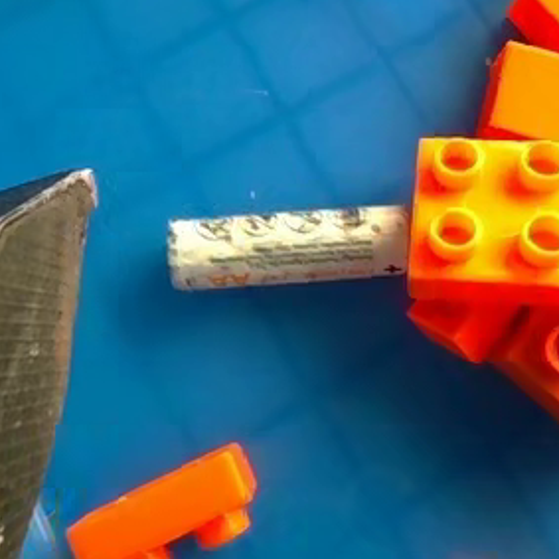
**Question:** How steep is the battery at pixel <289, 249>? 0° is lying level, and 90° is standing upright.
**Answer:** 0 deg.

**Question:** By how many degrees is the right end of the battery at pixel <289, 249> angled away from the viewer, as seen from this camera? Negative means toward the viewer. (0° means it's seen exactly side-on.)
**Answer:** -2

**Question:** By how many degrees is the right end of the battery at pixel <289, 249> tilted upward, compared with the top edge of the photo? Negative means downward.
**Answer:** 5

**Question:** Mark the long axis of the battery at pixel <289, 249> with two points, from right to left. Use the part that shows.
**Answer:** <410, 238> and <168, 260>

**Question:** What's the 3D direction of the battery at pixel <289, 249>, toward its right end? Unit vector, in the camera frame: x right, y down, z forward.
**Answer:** [1.00, -0.08, -0.05]

